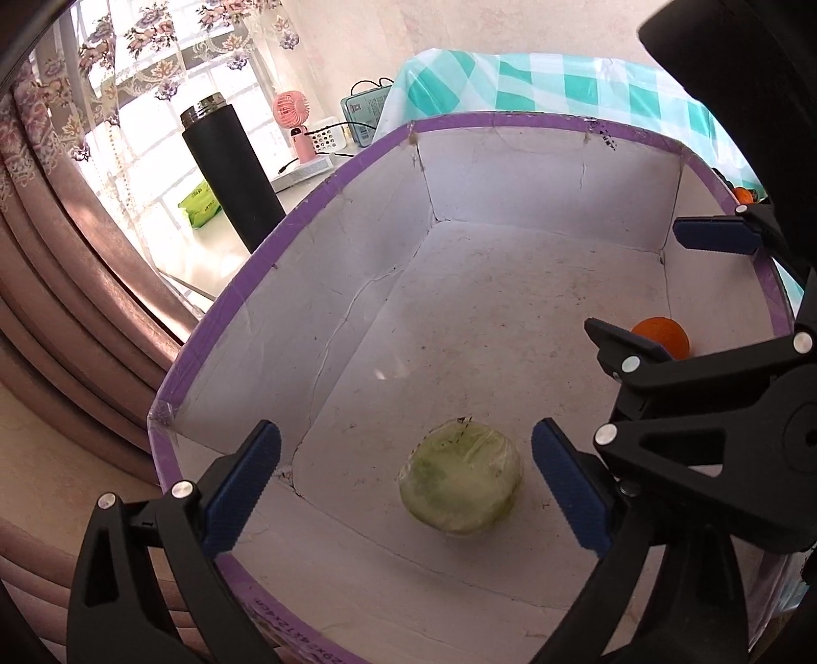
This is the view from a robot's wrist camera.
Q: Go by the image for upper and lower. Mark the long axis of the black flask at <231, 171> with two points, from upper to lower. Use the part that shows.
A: <198, 102> and <270, 241>
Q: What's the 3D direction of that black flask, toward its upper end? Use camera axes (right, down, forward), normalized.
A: [-0.24, -0.64, -0.73]
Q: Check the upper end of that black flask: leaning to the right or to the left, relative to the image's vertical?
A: Left.
